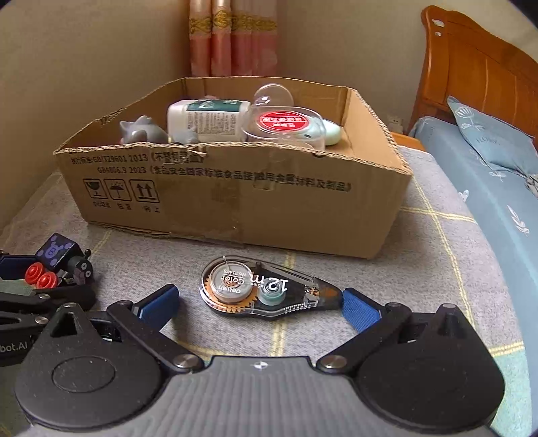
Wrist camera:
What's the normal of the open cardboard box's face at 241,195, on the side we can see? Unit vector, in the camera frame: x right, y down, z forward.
x=-0.12, y=0.66, z=-0.74
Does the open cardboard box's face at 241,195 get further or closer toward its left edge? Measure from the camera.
further
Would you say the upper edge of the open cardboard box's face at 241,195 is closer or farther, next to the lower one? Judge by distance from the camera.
closer
